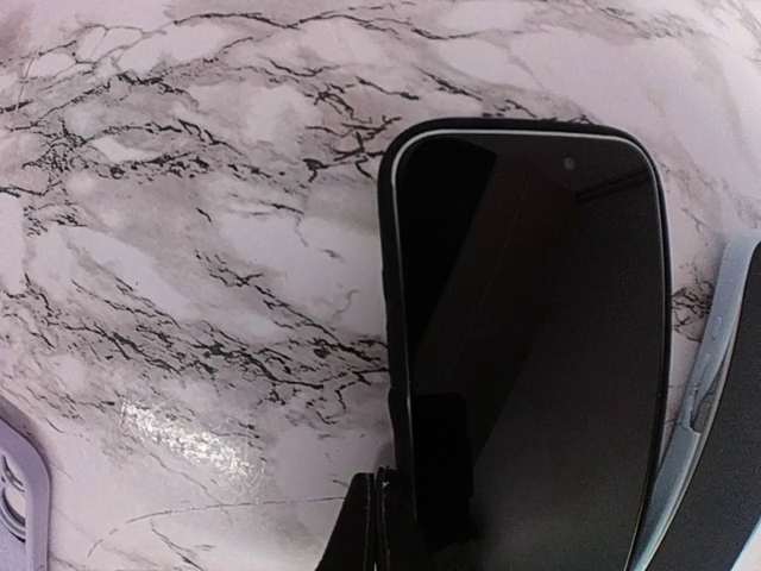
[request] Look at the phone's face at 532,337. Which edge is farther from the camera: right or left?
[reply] Right
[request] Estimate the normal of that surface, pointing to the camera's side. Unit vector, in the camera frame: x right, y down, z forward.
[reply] (0.09, 0.01, -1.00)
